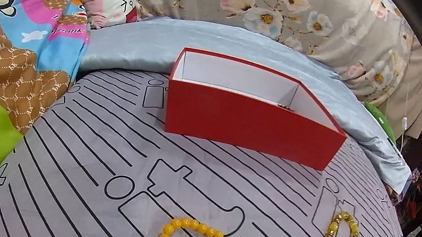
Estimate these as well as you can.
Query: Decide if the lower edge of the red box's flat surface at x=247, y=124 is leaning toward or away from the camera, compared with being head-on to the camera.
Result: away from the camera
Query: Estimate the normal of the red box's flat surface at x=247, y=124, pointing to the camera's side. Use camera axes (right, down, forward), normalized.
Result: (-0.01, 0.54, -0.84)
